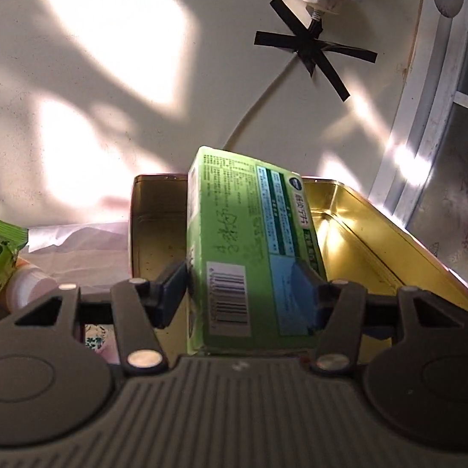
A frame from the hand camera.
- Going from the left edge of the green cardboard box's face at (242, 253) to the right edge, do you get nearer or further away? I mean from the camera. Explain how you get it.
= Normal (right, down, forward): [0.34, -0.52, -0.78]
Result: further away
